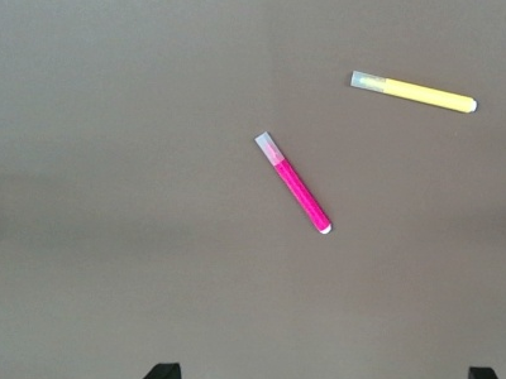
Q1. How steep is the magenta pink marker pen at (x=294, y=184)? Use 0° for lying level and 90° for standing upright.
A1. 2°.

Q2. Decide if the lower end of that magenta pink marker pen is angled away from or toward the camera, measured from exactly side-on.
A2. Away.

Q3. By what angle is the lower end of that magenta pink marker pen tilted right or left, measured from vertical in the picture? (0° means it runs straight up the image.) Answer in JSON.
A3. {"direction": "right", "degrees": 35}

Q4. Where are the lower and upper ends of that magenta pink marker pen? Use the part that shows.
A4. (x=328, y=232) and (x=260, y=135)

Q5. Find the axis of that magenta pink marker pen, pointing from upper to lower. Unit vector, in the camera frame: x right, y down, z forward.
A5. (0.58, 0.81, 0.12)

